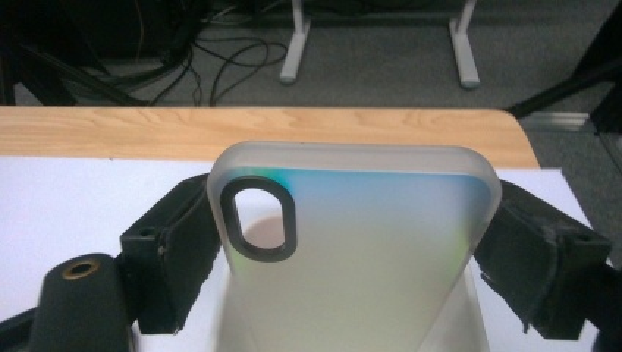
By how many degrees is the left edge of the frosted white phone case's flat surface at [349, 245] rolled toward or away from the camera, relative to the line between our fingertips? 4° away from the camera.
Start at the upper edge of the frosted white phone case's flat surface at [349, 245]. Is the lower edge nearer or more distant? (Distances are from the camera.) More distant.
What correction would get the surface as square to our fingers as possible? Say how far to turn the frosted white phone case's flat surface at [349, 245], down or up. Turn it 16° up.
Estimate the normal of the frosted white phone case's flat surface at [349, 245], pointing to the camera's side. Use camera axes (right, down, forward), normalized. (-0.06, 0.56, -0.83)
